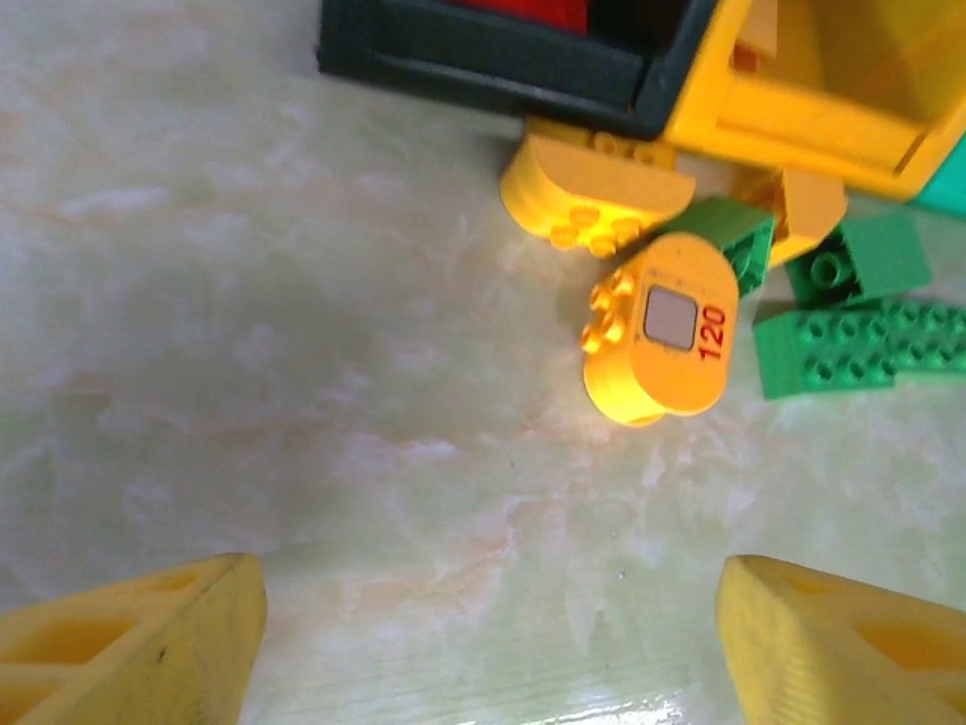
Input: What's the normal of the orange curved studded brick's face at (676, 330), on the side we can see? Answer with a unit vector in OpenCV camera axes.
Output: [0.28, -0.22, -0.94]
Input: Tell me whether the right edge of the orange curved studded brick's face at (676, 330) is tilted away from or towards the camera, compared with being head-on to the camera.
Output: Away from the camera.
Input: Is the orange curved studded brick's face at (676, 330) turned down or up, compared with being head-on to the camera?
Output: Up.
